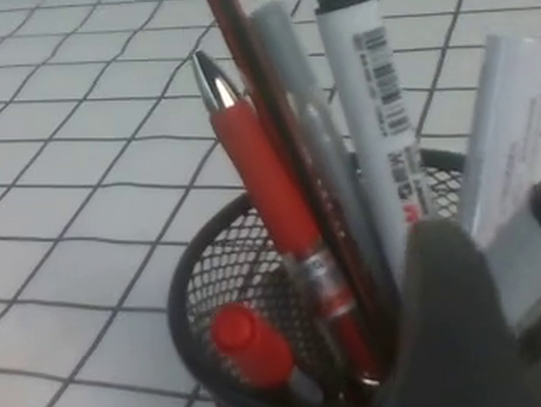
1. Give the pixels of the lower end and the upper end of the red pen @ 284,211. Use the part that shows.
377,379 and 197,52
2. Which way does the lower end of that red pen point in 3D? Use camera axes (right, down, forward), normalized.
x=0.48, y=0.88, z=0.05
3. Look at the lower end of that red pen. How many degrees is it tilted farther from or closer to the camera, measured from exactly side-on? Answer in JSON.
{"direction": "farther", "degrees": 3}
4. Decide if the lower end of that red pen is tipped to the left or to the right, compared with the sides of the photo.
Right.
